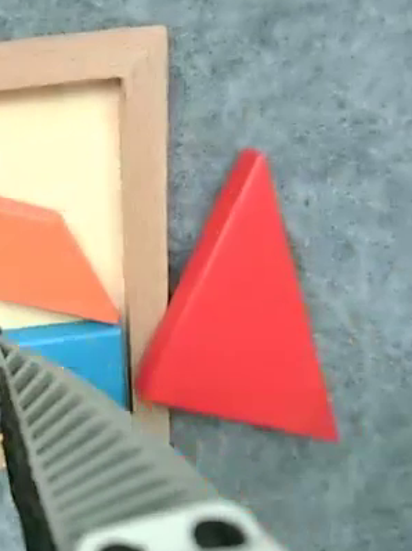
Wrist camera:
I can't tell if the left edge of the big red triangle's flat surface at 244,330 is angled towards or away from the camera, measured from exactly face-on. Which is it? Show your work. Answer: Normal (right, down, forward): [0.40, 0.36, -0.84]
Result: towards the camera
